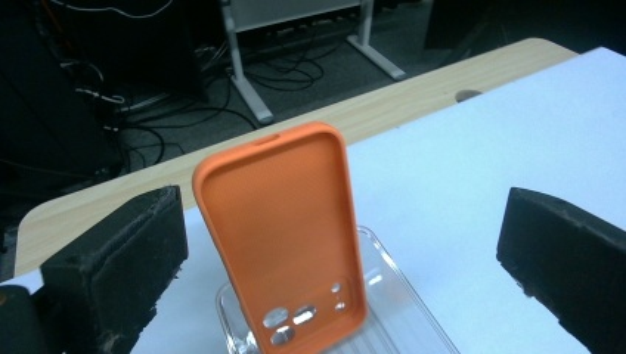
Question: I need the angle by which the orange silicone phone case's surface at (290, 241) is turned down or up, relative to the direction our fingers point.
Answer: Down by 9 degrees

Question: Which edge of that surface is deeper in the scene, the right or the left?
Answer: The right edge

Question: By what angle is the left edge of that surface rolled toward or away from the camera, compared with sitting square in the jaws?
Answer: Toward the camera by 24 degrees

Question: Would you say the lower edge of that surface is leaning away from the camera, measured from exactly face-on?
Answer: Yep

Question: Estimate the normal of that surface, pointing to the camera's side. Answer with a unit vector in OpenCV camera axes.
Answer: [0.40, 0.41, -0.82]

